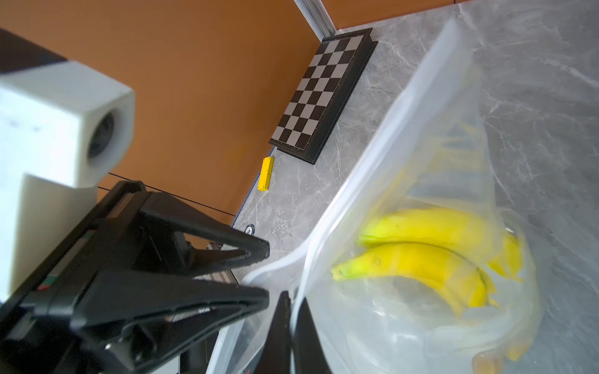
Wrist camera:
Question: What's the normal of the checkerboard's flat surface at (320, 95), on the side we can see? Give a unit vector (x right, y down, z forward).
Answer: (-0.60, -0.35, -0.72)

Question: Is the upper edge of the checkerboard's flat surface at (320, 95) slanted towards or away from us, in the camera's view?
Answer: away

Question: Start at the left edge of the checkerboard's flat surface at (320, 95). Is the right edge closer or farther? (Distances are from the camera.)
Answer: closer

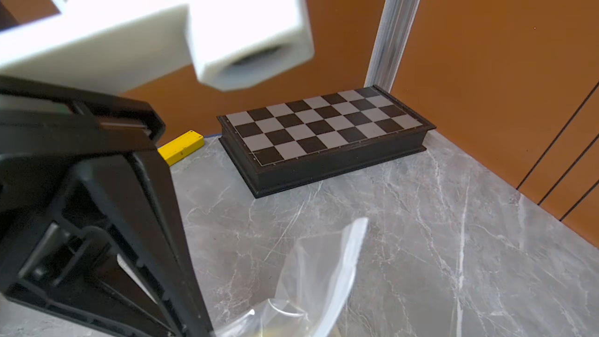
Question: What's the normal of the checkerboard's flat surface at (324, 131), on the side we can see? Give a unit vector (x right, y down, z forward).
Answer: (0.11, -0.82, -0.56)

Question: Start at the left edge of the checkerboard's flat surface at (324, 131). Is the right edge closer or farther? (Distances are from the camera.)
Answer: farther

